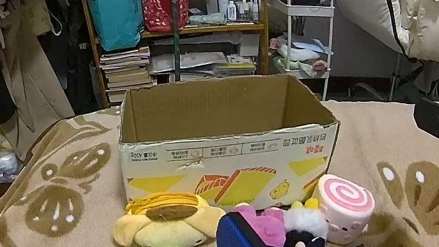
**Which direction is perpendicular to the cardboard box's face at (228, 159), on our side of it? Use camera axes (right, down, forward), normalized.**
[0.21, 0.52, -0.83]

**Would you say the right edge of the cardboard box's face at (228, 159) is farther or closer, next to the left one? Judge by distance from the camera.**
Farther.

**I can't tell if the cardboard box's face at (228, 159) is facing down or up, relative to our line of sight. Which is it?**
Down.

